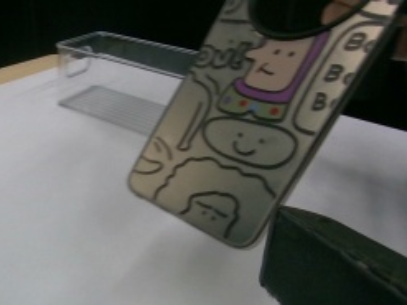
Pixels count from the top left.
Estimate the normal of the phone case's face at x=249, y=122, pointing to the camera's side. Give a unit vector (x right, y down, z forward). [-0.31, -0.34, -0.89]
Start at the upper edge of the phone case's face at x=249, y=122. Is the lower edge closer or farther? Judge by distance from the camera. closer
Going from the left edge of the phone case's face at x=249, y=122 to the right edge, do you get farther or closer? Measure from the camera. closer
